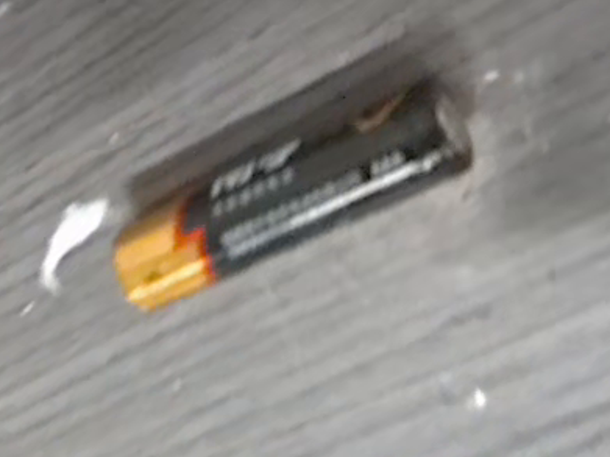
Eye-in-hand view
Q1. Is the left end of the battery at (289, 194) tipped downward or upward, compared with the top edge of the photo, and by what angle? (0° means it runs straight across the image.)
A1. 25 deg down.

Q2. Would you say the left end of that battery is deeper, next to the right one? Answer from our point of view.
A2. Yes.

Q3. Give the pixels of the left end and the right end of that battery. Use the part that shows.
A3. (118, 275) and (457, 114)

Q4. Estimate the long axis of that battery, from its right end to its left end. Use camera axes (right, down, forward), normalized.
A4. [-0.84, 0.36, 0.41]

